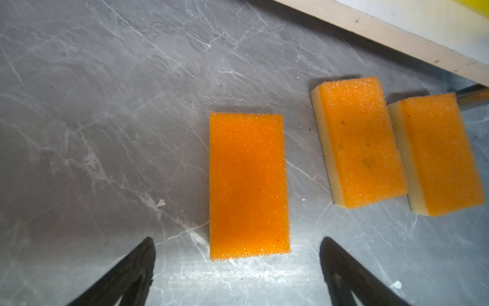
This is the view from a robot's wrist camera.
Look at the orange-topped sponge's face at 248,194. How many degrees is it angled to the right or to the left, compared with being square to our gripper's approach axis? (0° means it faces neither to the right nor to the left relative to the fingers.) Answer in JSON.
{"direction": "right", "degrees": 12}

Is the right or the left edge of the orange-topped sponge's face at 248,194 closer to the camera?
left

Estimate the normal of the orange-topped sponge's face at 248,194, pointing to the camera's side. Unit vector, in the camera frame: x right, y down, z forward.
(0.21, -0.14, -0.97)

